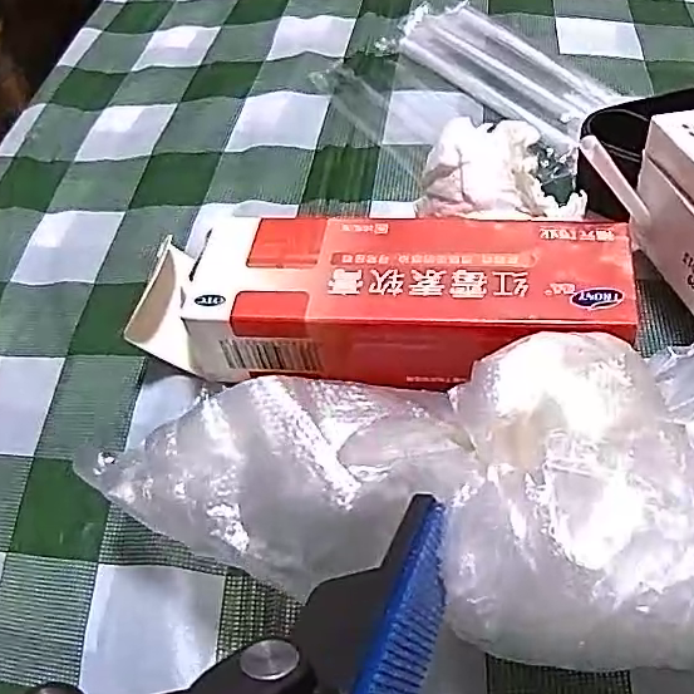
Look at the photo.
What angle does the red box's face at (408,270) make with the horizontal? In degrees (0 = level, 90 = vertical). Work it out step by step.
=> Normal (right, down, forward): x=-0.15, y=-0.60, z=-0.79
Up: x=-0.14, y=-0.61, z=-0.78
Result: 1 degree.
